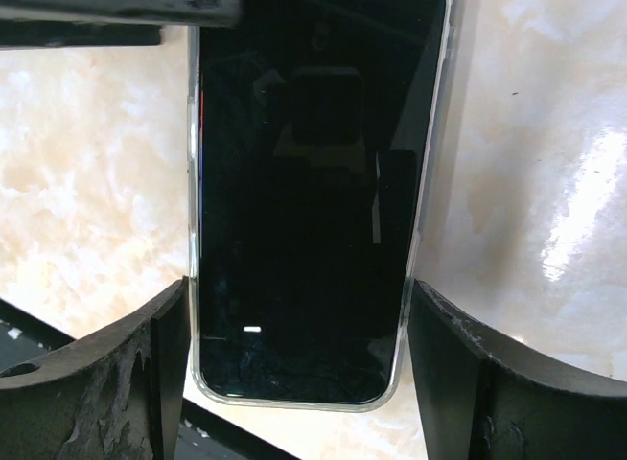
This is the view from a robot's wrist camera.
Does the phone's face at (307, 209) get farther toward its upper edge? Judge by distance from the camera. no
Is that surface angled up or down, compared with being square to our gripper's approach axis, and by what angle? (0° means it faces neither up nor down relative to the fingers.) up by 35°
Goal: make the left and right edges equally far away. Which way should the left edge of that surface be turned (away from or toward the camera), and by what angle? turn it toward the camera by 3°
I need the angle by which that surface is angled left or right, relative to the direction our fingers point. left by 3°
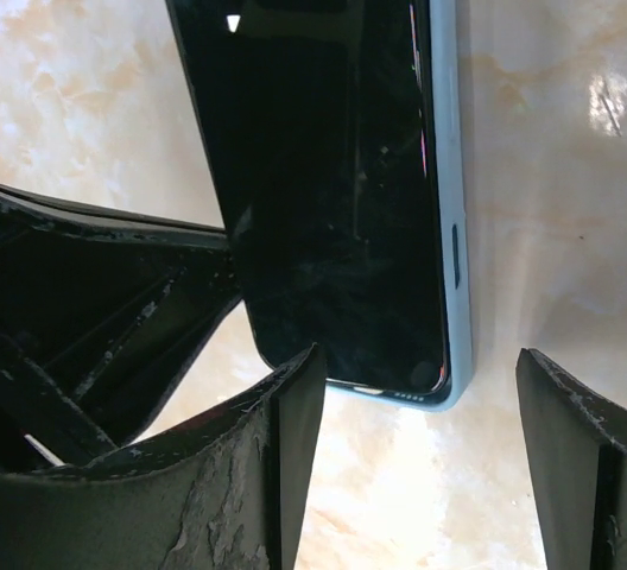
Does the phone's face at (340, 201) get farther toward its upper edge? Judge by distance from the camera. no
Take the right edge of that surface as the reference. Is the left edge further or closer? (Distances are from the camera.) further
